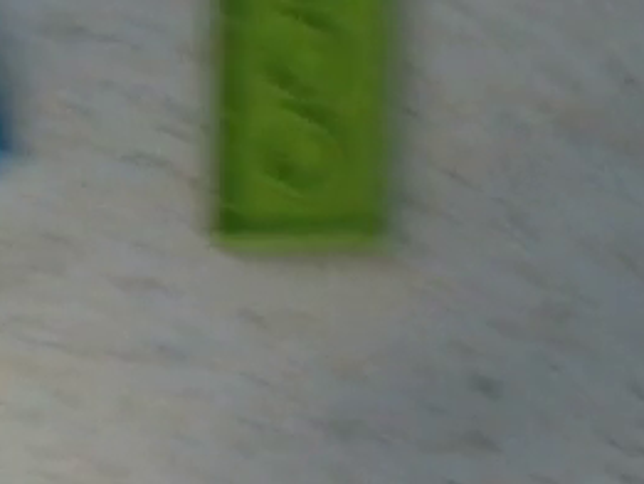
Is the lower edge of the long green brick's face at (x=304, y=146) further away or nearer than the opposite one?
Nearer.

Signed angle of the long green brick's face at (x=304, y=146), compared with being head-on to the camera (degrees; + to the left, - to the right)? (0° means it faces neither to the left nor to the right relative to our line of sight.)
21

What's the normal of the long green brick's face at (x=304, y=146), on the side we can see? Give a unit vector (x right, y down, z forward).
x=-0.32, y=-0.25, z=-0.91

